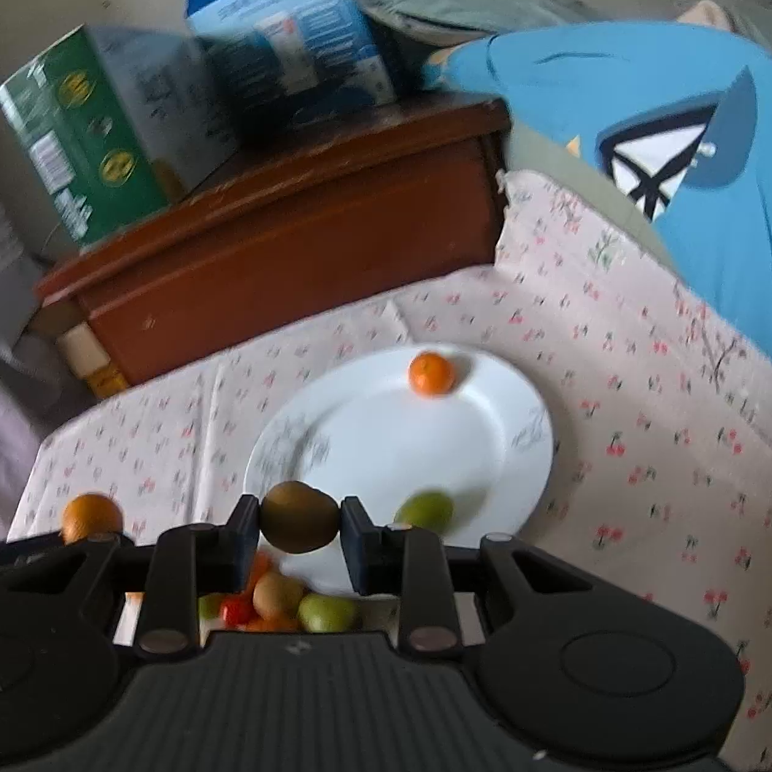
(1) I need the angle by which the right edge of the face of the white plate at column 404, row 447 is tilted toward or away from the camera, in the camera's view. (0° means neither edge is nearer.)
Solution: 16° toward the camera
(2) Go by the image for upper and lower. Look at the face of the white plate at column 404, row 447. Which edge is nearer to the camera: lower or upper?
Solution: The lower edge
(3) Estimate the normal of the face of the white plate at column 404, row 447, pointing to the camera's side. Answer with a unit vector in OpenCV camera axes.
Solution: (-0.25, -0.73, -0.64)
